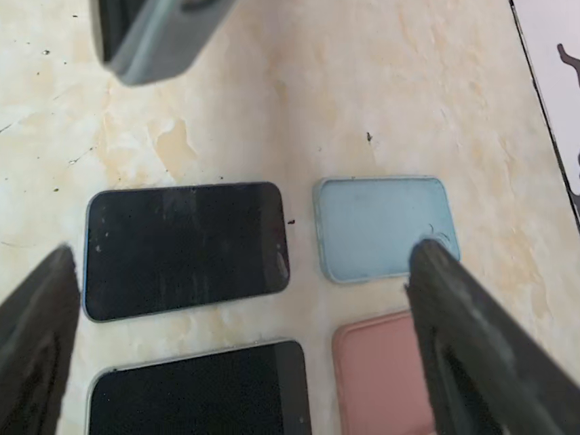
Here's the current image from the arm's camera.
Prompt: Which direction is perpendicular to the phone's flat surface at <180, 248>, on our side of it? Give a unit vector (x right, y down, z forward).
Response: [0.51, -0.07, -0.86]

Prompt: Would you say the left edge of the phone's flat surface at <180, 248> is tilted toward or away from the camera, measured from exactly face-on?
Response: toward the camera

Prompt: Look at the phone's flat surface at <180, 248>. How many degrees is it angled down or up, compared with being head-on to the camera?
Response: 0 degrees

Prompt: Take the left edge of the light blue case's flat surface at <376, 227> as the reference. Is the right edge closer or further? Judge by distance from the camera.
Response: further

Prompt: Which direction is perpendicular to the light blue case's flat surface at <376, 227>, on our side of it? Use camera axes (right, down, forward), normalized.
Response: [0.52, -0.08, -0.85]

